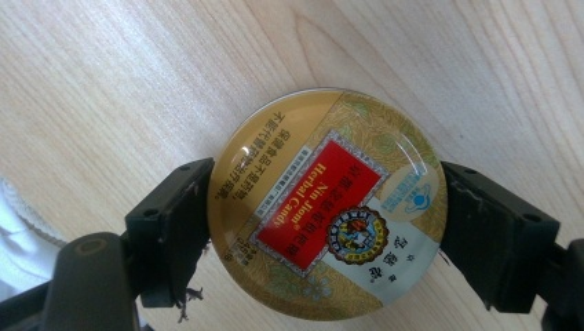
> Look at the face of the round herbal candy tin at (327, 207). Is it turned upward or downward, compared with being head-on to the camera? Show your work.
Normal (right, down, forward): x=-0.02, y=0.16, z=-0.99
Result: downward
